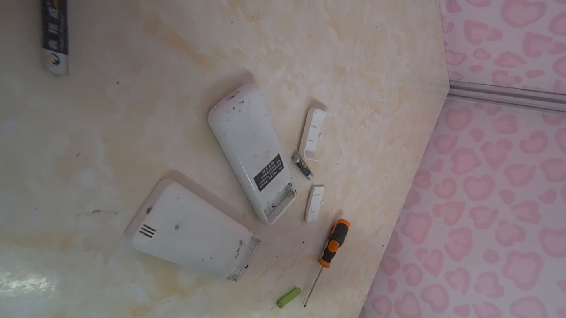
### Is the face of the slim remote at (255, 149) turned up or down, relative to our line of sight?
Down

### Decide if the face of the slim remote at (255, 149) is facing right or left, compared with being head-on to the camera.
Right

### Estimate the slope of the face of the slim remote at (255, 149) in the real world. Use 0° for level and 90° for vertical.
1 degree

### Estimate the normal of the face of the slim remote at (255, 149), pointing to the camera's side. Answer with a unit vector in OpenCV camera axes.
x=0.70, y=0.23, z=-0.67

